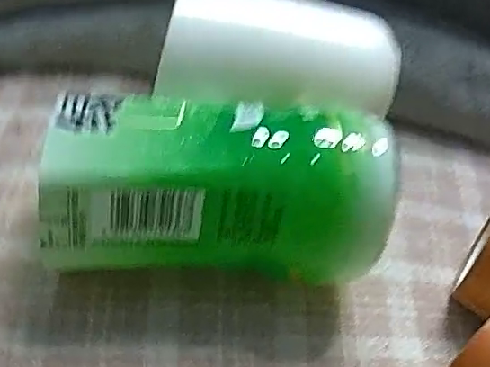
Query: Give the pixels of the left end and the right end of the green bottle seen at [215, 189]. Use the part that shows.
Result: [38, 181] and [393, 213]
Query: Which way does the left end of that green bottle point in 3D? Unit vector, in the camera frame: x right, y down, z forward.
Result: (-0.99, -0.14, -0.10)
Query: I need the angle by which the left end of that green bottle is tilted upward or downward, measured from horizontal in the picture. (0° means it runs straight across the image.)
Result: 5 degrees up
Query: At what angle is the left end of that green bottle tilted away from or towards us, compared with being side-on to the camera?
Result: 3 degrees towards
